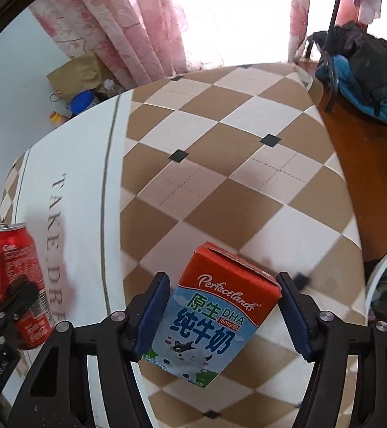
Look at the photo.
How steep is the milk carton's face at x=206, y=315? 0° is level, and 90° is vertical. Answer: 15 degrees.
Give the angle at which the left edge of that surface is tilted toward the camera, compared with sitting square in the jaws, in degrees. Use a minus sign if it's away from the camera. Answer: -3
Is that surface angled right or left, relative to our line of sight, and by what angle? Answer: 8 degrees left.
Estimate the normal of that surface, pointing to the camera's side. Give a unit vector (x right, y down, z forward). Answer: [-0.18, 0.01, -0.98]
